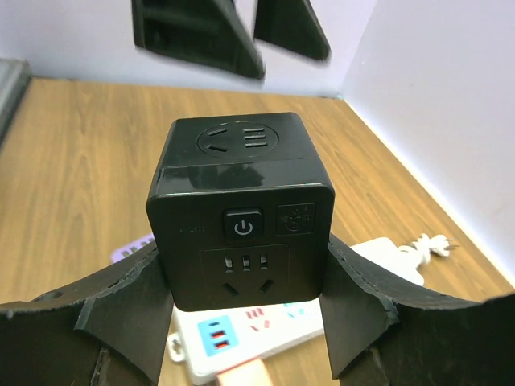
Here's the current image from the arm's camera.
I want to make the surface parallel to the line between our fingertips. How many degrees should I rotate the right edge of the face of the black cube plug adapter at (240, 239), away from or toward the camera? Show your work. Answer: Normal (right, down, forward): x=0.07, y=0.58, z=-0.81
Line between the fingertips: x=1.00, y=-0.01, z=-0.01
Result: turn it toward the camera by 4 degrees
